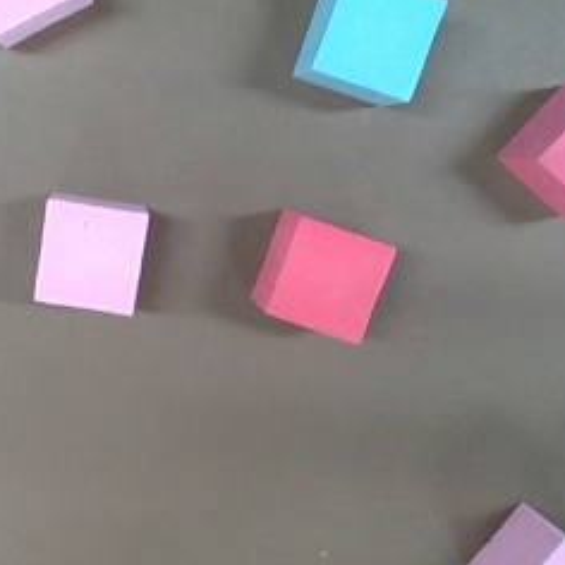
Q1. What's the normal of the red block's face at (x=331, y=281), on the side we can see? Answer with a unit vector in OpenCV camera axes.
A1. [0.20, 0.15, -0.97]

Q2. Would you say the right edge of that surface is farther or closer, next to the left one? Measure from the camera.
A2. Farther

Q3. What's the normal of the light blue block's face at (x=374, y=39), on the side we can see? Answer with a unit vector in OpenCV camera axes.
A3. [0.19, 0.15, -0.97]

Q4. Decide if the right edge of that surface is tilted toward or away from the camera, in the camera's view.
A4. Away

